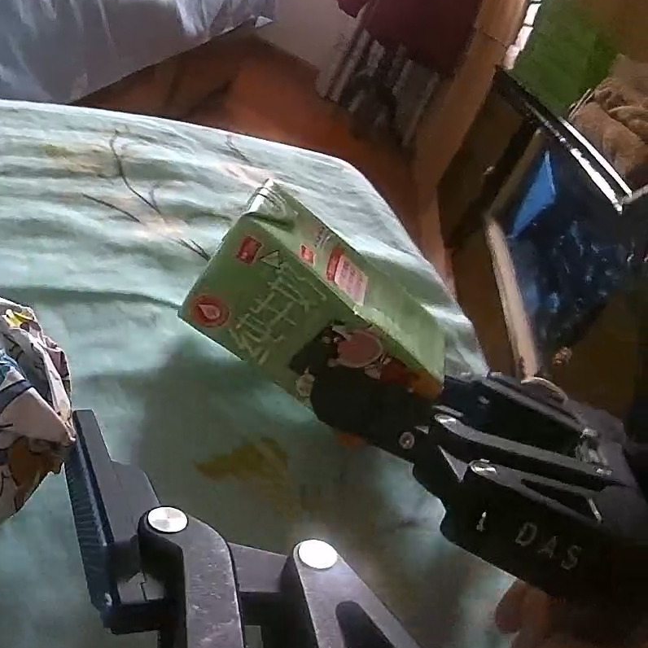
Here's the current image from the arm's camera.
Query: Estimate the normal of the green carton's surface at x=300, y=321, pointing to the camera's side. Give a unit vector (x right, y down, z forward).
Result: x=0.05, y=0.44, z=-0.90
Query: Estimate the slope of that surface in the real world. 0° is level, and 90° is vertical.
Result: 74 degrees
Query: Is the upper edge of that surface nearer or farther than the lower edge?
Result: nearer
